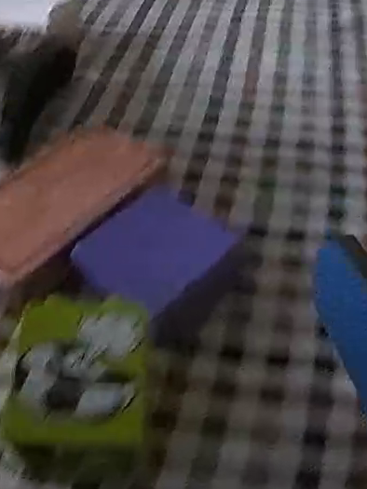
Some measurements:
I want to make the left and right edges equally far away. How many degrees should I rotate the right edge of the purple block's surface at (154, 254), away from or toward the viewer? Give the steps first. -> Normal (right, down, forward): x=-0.03, y=-0.64, z=-0.77
Result: Turn it 5 deg away from the viewer
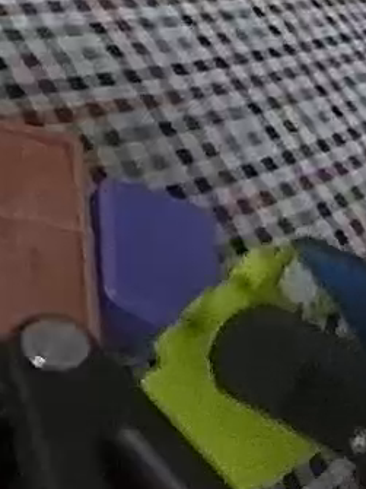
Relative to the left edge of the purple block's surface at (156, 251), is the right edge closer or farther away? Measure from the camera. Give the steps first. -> Normal (right, down, forward): x=0.55, y=-0.58, z=-0.61
Result: Farther away
